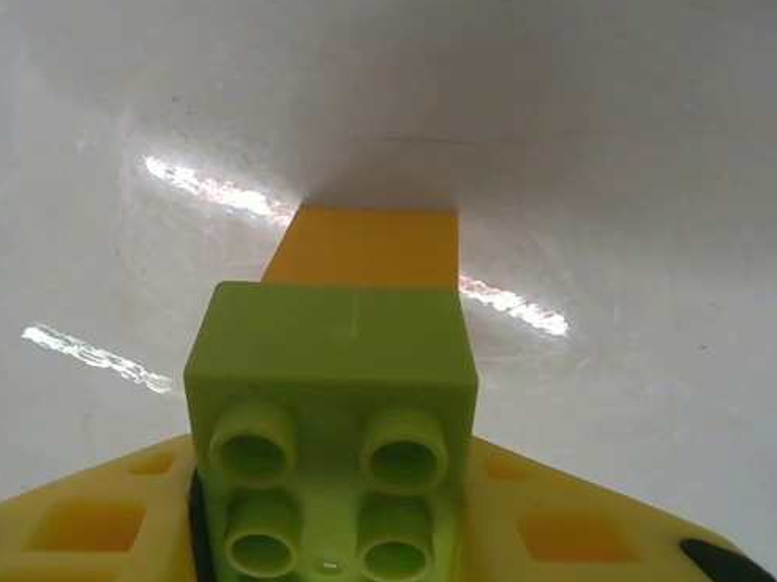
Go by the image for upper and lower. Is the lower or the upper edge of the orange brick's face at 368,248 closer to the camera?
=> The lower edge.
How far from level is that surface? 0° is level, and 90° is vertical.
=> 85 deg.
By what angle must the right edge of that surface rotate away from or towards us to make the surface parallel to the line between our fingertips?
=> Turn it away from us by 3 deg.
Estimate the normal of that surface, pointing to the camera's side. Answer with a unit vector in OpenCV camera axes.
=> (0.02, -0.78, -0.62)
